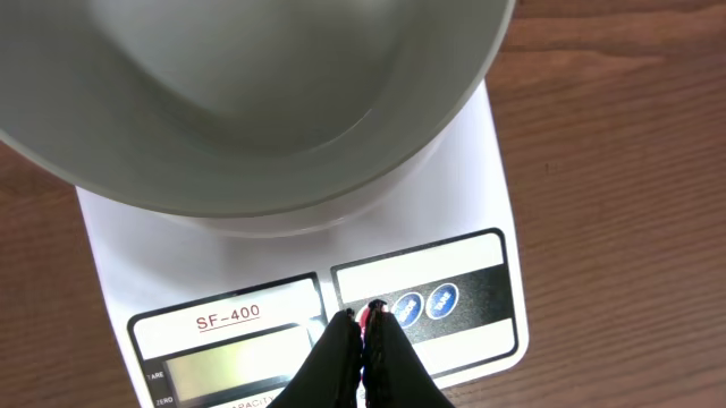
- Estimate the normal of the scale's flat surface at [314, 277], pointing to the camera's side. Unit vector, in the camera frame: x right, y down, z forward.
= [0.13, 0.12, -0.98]
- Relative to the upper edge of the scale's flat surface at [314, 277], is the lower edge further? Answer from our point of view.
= Yes
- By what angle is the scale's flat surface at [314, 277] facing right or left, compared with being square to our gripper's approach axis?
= Right by 8°
